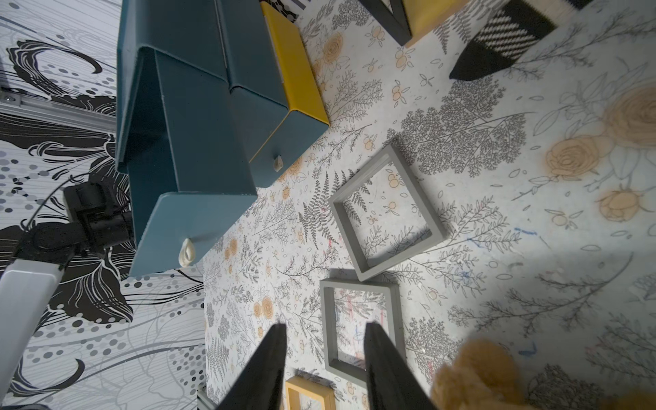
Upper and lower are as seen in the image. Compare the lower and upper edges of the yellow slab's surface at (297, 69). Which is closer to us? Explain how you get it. Normal (right, down, forward): (0.68, -0.42, -0.60)
Result: lower
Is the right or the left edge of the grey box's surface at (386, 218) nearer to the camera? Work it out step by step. Normal (right, down, forward): (-0.69, -0.03, -0.73)
Result: right
